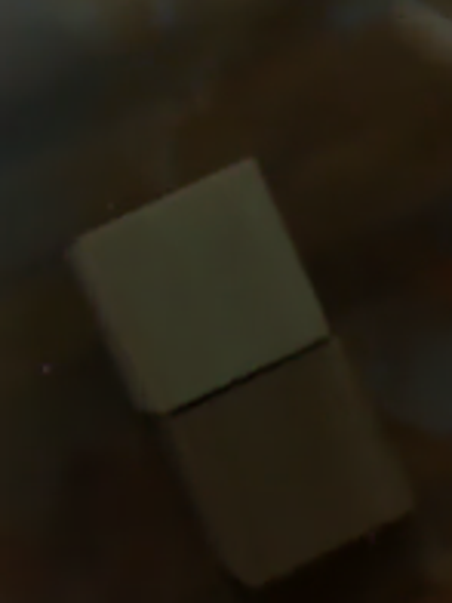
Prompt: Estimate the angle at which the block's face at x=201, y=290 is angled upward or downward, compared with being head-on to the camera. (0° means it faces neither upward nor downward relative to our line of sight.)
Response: 3° upward.

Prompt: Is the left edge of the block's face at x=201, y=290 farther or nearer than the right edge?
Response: Nearer.

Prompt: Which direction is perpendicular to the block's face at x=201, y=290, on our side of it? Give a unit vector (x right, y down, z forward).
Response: (0.16, -0.04, -0.99)

